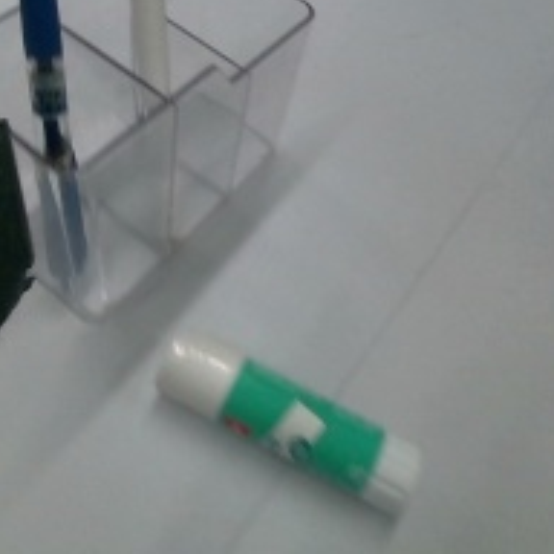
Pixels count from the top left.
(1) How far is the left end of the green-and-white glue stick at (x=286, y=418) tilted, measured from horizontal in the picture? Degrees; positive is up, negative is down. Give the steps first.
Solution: Ends: left (x=165, y=356); right (x=415, y=483)
Result: 27
